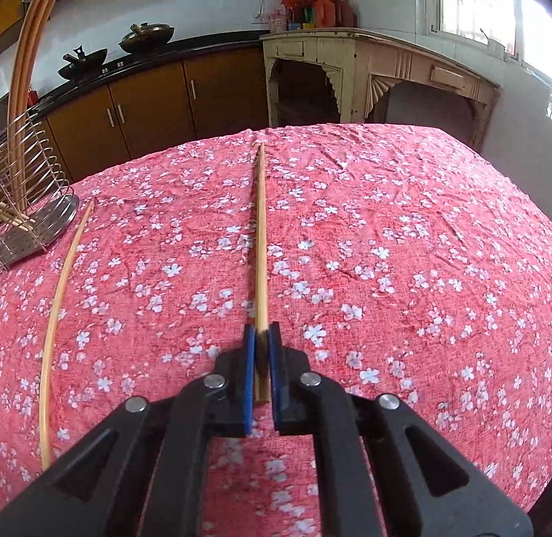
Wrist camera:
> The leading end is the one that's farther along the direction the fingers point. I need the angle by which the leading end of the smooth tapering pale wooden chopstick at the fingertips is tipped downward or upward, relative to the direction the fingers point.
35° up
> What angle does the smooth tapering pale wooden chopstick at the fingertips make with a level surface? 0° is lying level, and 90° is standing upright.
1°
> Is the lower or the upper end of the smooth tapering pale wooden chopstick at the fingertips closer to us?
lower
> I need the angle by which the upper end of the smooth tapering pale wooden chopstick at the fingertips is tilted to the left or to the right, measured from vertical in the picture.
0°
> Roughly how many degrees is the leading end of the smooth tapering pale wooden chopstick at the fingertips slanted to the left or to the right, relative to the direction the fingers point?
0°
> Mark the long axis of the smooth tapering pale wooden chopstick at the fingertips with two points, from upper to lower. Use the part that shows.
261,143 and 262,402
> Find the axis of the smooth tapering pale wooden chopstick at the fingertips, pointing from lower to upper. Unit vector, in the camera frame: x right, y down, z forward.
[-0.04, -0.76, 0.65]
